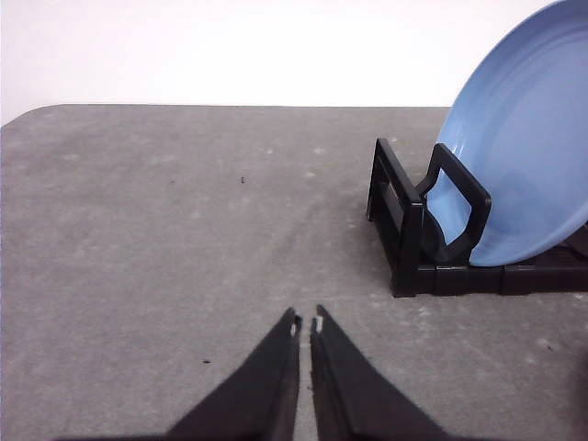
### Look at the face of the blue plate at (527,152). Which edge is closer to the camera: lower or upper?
Lower.

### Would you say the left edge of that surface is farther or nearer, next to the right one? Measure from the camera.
Farther.

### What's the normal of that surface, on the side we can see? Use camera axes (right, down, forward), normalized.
(-0.94, -0.27, -0.20)

